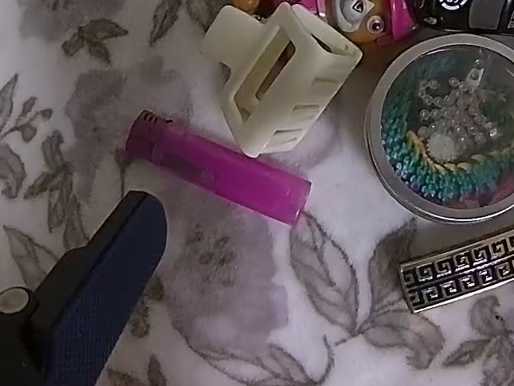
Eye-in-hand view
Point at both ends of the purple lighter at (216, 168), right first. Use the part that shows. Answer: (304, 205) and (131, 127)
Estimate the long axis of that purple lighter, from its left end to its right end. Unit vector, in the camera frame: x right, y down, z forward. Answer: x=0.91, y=0.38, z=-0.18
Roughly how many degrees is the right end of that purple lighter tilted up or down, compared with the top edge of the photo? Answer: 24° down
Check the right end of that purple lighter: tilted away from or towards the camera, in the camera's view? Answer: towards the camera
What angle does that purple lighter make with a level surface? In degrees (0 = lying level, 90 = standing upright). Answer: 2°
